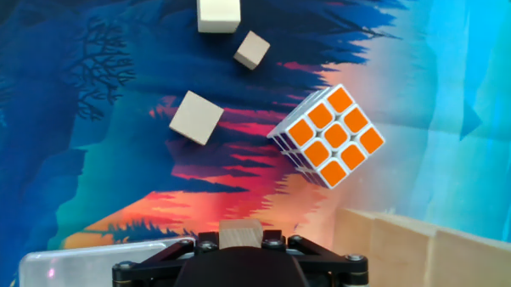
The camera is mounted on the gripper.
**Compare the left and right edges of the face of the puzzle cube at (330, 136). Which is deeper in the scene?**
the right edge

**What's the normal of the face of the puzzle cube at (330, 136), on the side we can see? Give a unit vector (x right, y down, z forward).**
(0.20, -0.02, -0.98)

